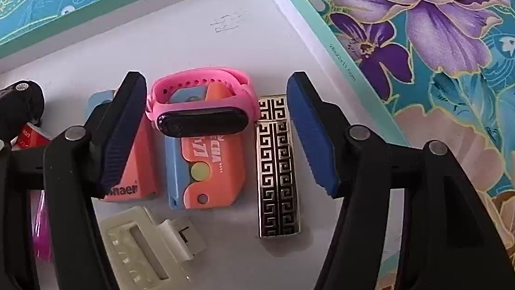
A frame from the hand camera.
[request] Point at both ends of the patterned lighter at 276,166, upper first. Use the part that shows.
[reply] 271,95 and 277,236
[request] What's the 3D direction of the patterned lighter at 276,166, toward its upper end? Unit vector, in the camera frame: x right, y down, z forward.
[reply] [-0.04, -0.98, 0.19]
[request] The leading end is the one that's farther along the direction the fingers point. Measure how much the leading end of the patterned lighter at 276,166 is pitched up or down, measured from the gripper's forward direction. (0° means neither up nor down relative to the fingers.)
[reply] 36 degrees up
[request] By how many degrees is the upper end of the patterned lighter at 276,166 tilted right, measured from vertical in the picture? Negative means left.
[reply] -2
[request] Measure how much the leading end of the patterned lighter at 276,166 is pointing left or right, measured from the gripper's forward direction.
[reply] 1 degree right
